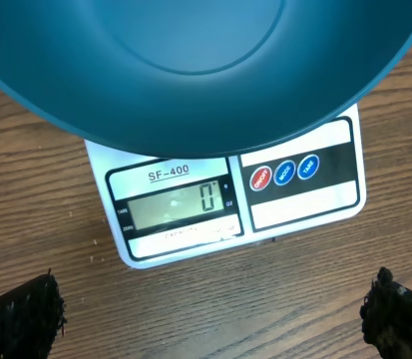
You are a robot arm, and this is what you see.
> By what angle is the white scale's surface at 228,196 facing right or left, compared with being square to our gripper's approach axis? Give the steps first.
Normal (right, down, forward): [0.06, 0.22, -0.97]
Fingers: [0.05, -0.44, 0.90]
Result: right by 6 degrees
